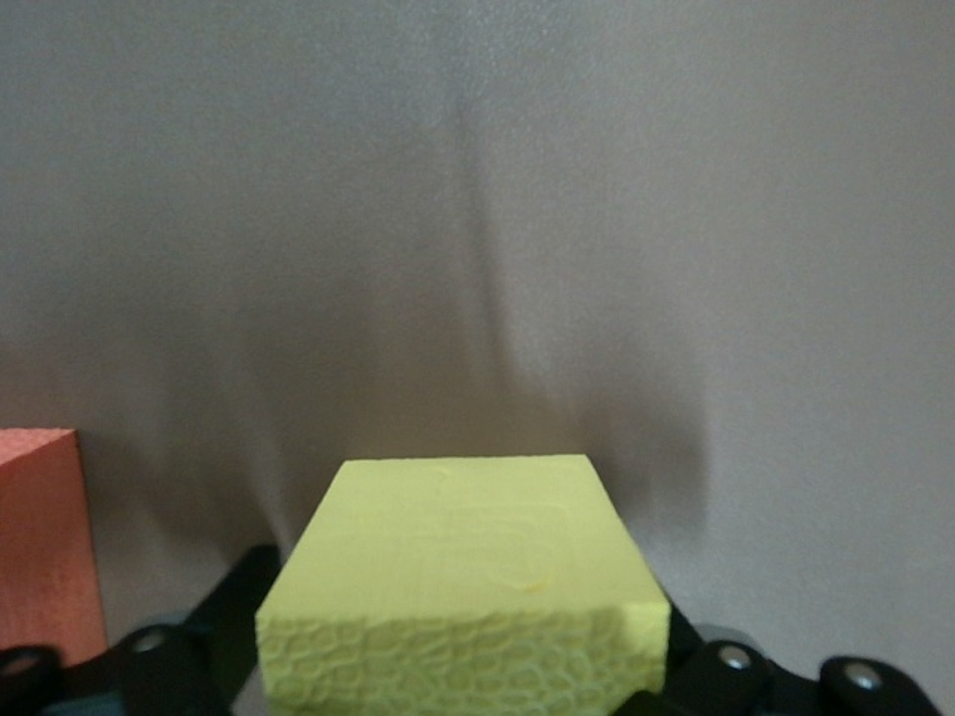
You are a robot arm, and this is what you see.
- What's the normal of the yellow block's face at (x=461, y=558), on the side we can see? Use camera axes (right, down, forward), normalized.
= [-0.01, -0.97, -0.24]
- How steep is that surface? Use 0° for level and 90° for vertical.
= 86°.
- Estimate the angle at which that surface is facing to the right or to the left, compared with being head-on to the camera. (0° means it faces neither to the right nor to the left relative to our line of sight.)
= 3° to the left.
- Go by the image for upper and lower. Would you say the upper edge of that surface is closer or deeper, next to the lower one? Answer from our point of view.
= Deeper.
